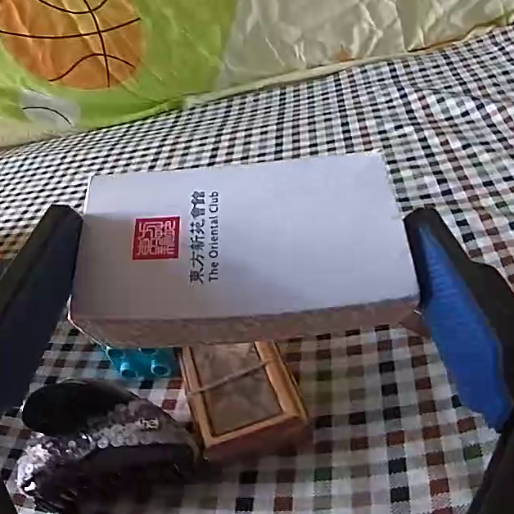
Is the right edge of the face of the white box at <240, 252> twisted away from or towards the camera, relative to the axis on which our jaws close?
towards
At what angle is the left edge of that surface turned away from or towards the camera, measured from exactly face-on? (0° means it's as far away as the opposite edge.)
9 degrees away
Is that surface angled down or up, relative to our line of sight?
up
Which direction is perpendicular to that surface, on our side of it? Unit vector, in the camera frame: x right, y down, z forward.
[-0.11, -0.45, -0.88]
